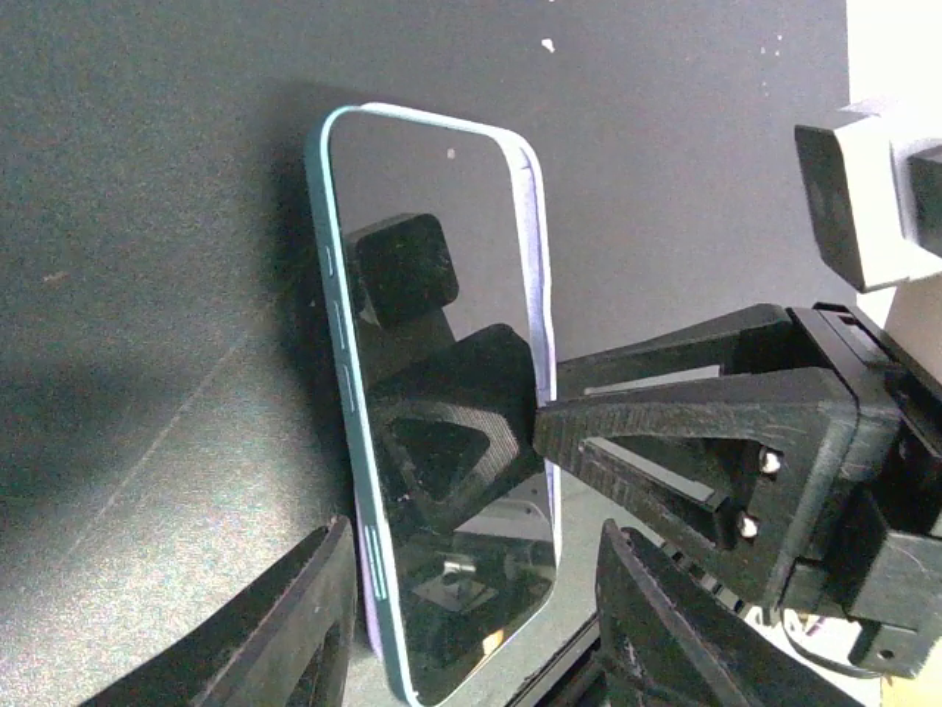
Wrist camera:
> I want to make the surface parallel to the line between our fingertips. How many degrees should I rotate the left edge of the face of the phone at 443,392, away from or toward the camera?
turn it 49 deg away from the camera
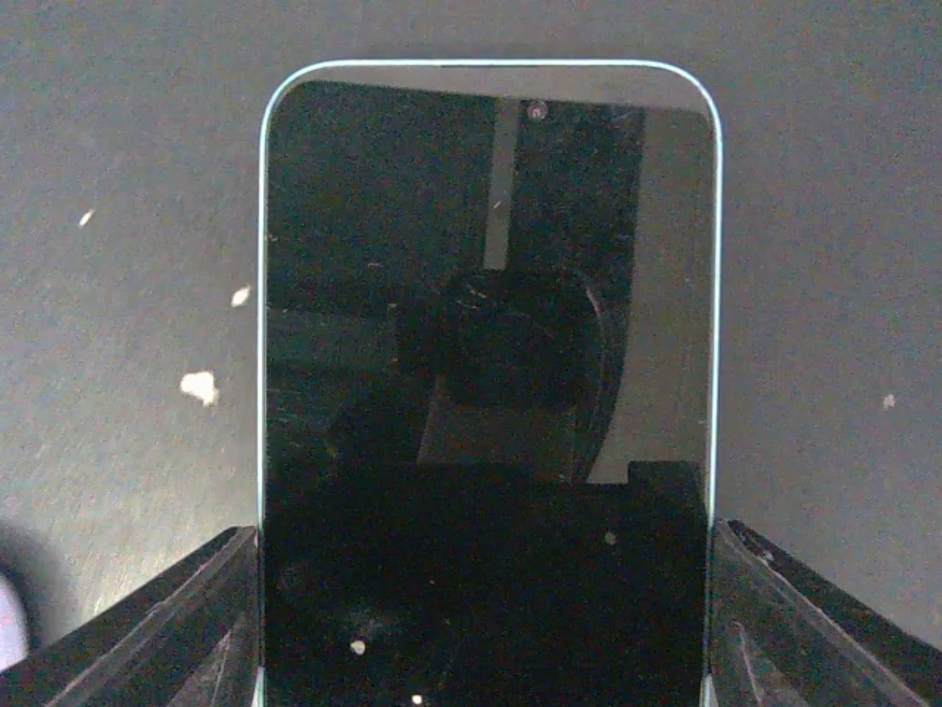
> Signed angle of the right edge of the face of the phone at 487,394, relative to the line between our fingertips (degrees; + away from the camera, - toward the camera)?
0
